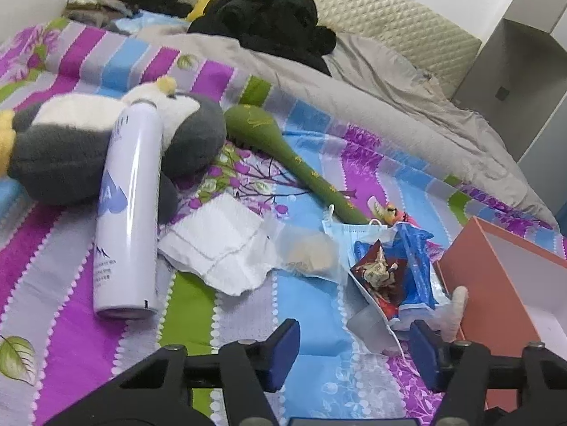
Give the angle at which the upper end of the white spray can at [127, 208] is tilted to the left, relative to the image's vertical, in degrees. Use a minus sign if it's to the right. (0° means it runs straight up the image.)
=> -4
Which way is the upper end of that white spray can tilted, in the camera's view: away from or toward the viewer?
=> away
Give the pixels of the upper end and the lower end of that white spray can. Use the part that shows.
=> [143, 100] and [127, 318]
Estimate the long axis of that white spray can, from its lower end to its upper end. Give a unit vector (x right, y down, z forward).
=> [-0.14, -0.89, 0.43]
